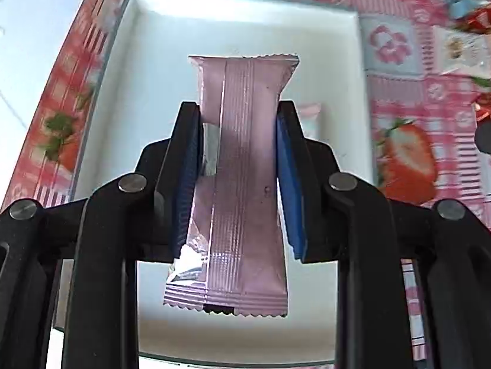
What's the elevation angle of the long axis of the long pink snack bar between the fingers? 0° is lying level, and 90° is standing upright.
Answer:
1 degree
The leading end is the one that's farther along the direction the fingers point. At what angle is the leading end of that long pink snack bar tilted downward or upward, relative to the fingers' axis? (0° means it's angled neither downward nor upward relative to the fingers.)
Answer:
Up by 37 degrees
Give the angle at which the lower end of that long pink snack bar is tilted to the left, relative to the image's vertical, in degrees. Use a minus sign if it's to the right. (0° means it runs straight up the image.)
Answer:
3
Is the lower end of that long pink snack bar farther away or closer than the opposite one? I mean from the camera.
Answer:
Closer
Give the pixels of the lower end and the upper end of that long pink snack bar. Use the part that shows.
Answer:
(230, 314) and (241, 53)
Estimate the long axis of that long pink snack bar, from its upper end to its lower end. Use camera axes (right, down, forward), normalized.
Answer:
[-0.03, 0.98, -0.21]
